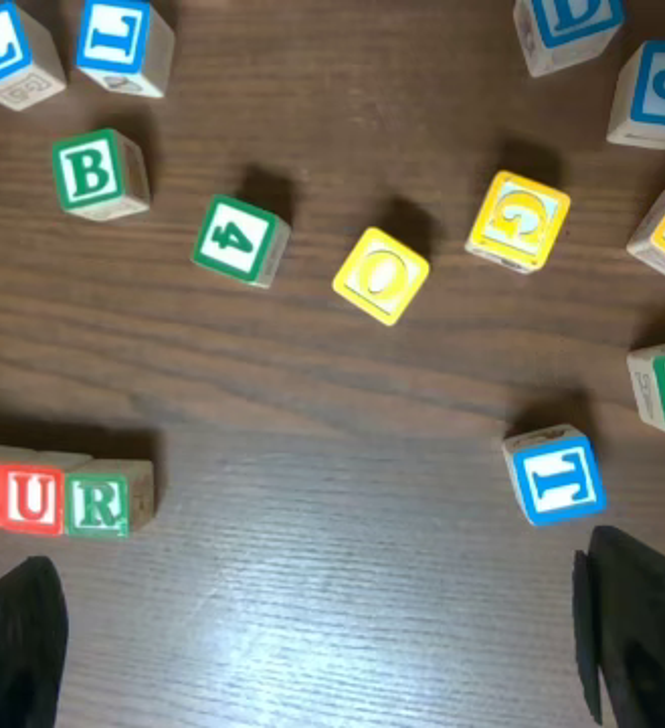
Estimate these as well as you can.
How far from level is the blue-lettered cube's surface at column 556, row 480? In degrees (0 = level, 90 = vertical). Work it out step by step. Normal (right, down, forward): [-0.13, 0.06, -0.99]
Up: [-0.12, 0.06, -0.99]
Result: 1°
